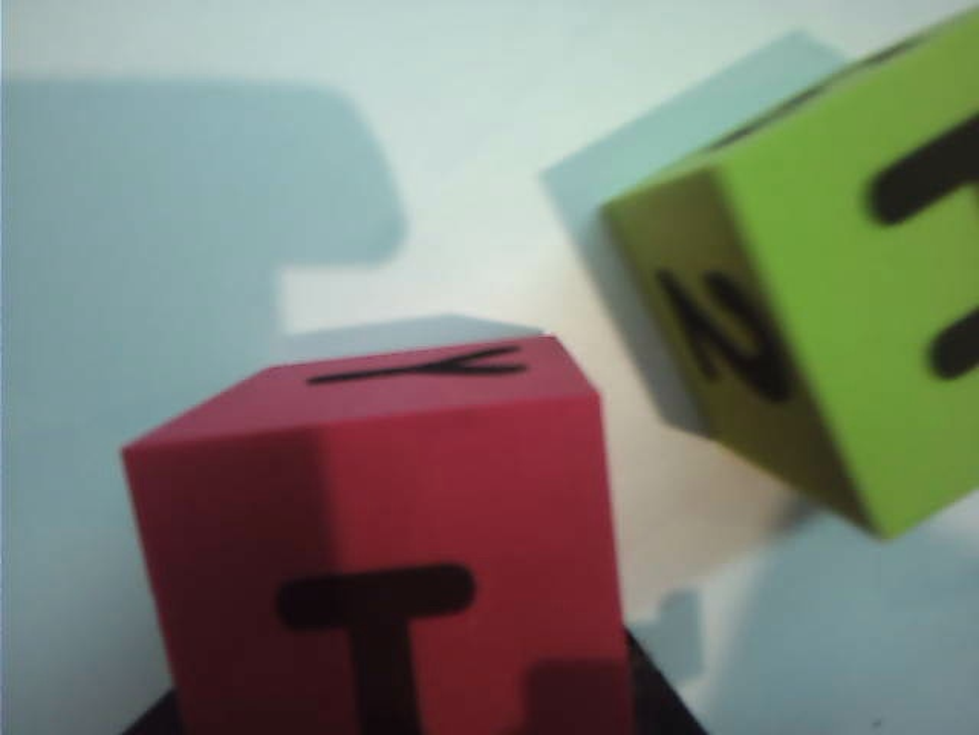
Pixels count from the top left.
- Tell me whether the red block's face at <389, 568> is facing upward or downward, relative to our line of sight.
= Down.
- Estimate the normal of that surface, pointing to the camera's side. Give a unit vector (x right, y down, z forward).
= [0.03, 0.16, -0.99]
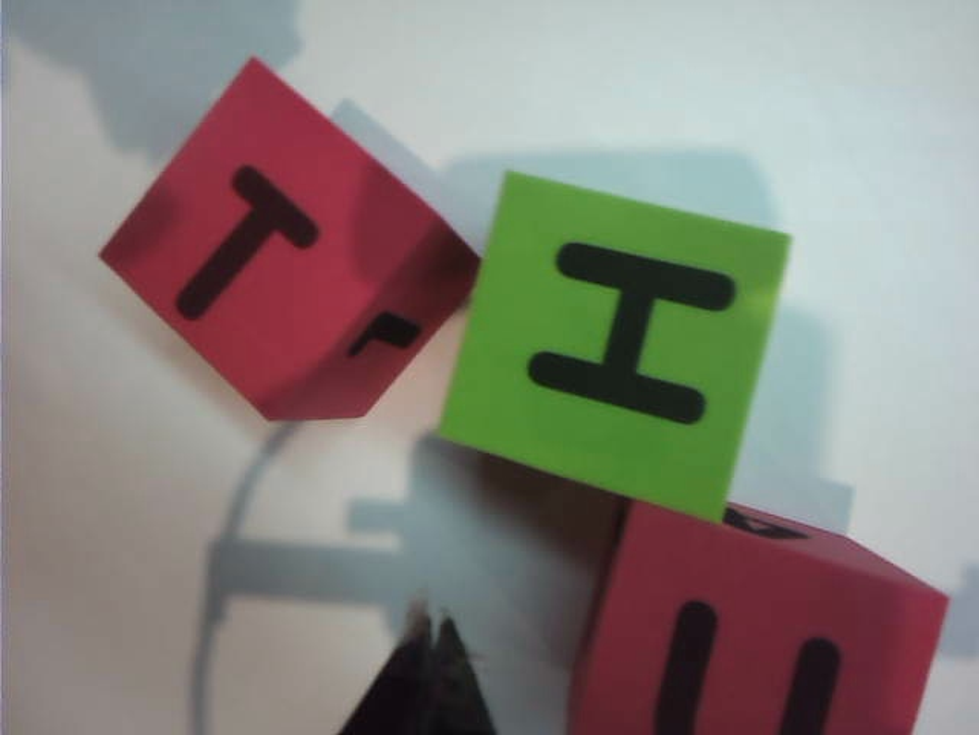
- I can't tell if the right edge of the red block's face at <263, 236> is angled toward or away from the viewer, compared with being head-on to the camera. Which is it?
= Toward.
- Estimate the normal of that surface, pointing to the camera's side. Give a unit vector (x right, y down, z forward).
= [-0.18, -0.06, -0.98]
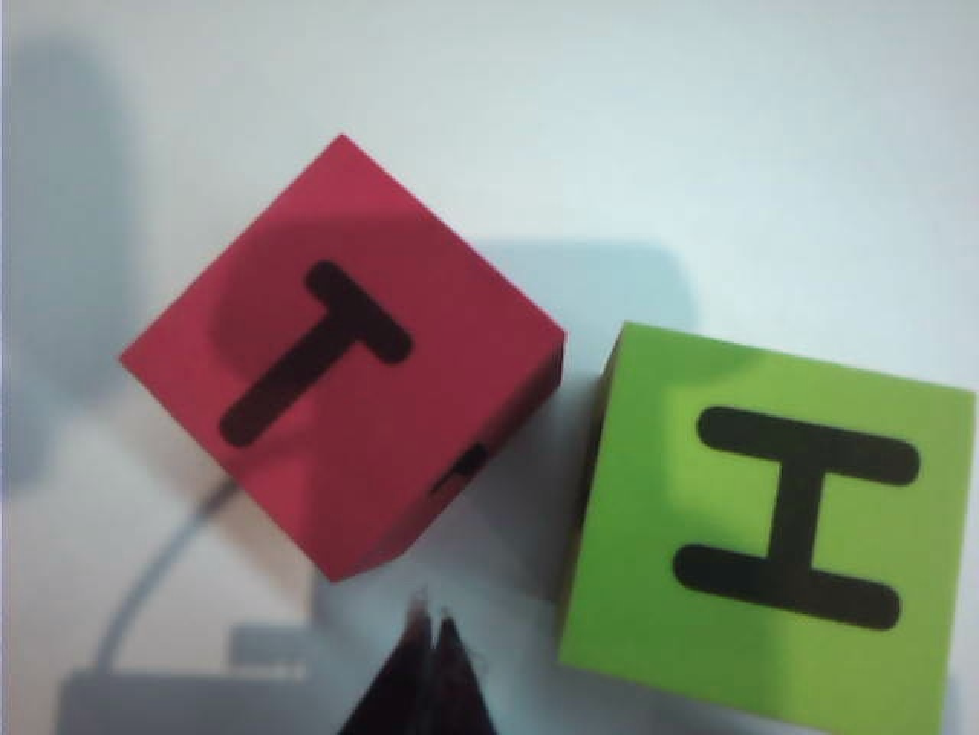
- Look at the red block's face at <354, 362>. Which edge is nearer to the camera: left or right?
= The right edge.
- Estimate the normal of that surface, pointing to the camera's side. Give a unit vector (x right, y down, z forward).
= [-0.08, -0.17, -0.98]
